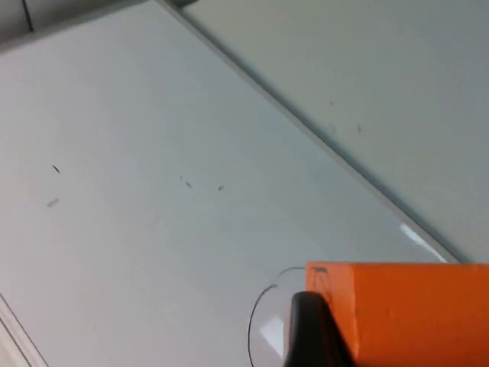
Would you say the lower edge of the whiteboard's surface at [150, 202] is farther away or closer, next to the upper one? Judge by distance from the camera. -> Closer.
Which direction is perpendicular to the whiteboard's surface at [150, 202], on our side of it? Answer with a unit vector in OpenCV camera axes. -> [0.14, -0.58, -0.80]
